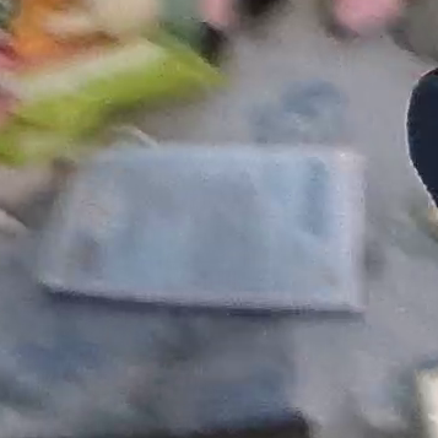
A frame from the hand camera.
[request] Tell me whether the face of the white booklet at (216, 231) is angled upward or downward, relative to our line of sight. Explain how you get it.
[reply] Normal (right, down, forward): x=-0.05, y=-0.45, z=-0.89
Result: Up
